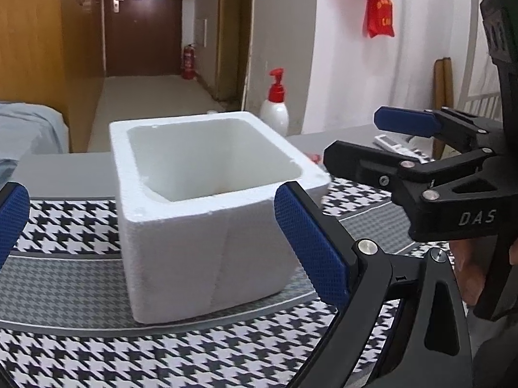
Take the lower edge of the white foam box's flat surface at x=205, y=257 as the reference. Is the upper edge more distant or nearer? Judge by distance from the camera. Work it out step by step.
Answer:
Normal (right, down, forward): x=0.48, y=0.58, z=-0.66
Result: nearer
